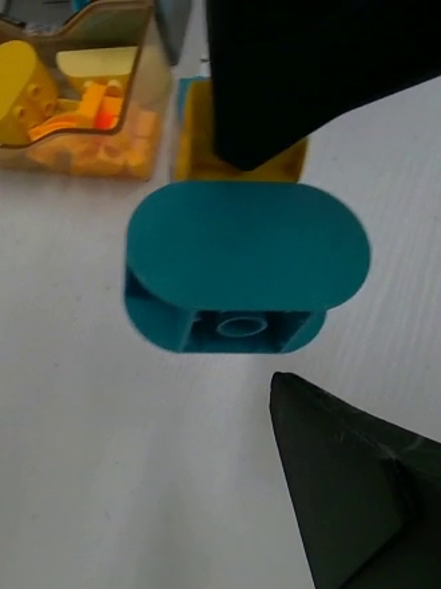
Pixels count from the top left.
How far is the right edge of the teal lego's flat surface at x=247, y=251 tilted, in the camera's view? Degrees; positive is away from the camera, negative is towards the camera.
10
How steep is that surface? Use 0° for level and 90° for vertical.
19 degrees.
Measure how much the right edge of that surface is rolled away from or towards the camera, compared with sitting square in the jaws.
Towards the camera by 2 degrees.
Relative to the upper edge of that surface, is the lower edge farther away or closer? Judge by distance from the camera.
Closer.
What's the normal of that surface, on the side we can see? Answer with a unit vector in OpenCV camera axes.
x=0.11, y=-0.43, z=-0.90
